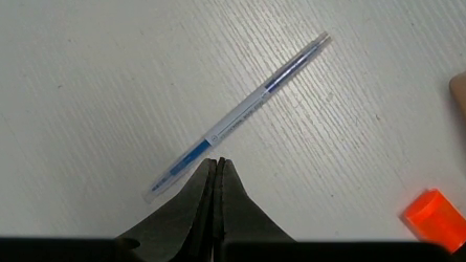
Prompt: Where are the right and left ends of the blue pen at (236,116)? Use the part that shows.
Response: (328,35) and (145,198)

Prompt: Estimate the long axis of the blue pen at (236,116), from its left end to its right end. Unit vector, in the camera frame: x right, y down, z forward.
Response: x=0.75, y=-0.66, z=-0.03

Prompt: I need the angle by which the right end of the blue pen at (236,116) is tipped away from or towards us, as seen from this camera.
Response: 0°

